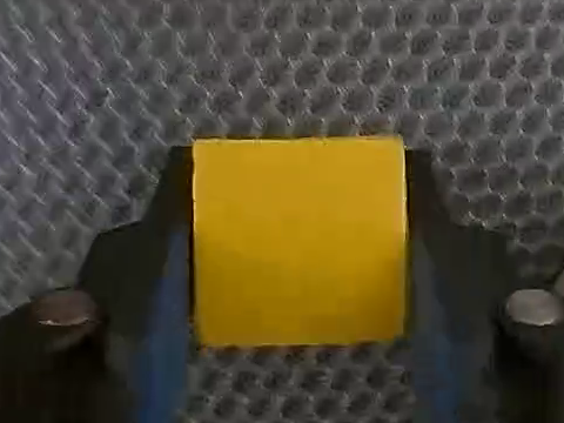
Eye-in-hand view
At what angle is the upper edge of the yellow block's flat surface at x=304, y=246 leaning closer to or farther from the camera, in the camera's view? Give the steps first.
Normal (right, down, forward): [-0.04, 0.15, -0.99]
Result: 12° closer

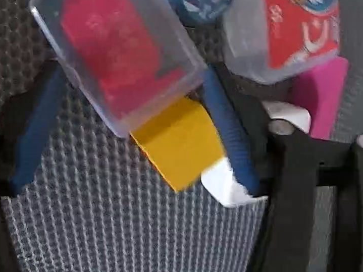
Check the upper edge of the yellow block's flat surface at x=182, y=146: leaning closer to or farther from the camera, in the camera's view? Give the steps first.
Normal (right, down, forward): [0.33, 0.37, -0.87]
Result: closer

